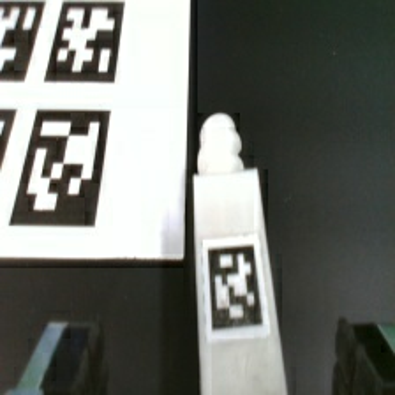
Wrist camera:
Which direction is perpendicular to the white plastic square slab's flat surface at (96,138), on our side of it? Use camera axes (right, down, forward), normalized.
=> (0.00, -0.53, -0.85)
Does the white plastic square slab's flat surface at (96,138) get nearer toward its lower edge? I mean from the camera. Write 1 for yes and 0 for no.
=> 1
